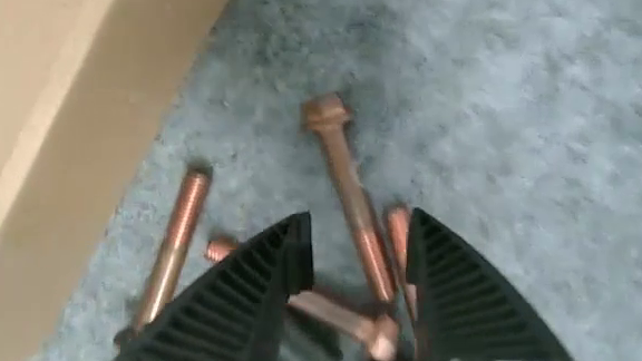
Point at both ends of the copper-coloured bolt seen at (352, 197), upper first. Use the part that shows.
(318, 97) and (387, 303)

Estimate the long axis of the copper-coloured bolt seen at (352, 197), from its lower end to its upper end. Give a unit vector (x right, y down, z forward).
(-0.32, -0.94, -0.11)

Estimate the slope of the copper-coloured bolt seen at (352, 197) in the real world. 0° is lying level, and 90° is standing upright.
0 deg

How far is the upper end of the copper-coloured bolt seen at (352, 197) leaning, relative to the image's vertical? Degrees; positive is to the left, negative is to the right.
19

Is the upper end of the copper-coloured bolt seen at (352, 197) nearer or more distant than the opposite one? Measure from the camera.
Nearer

